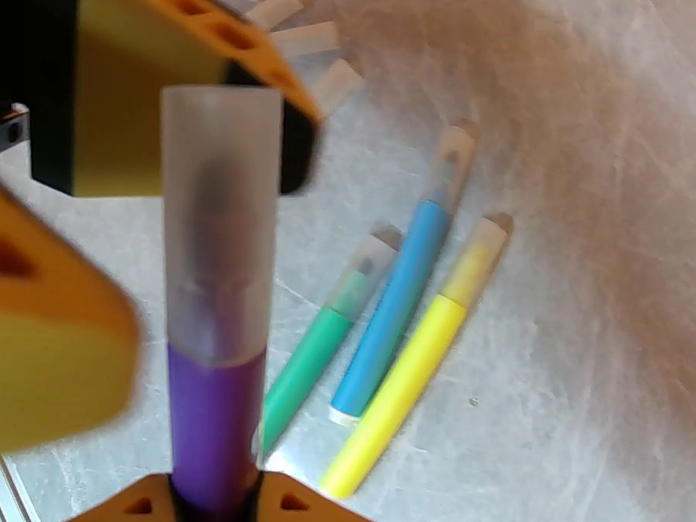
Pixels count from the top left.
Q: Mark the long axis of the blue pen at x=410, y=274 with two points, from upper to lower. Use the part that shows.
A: x=466, y=120 and x=338, y=423
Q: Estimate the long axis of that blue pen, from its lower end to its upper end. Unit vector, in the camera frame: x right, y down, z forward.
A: x=0.41, y=-0.89, z=0.19
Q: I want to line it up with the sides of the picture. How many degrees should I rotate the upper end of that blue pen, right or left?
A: Turn it 23 deg left.
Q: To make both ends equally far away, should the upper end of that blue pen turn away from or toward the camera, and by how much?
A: Turn it 13 deg toward the camera.
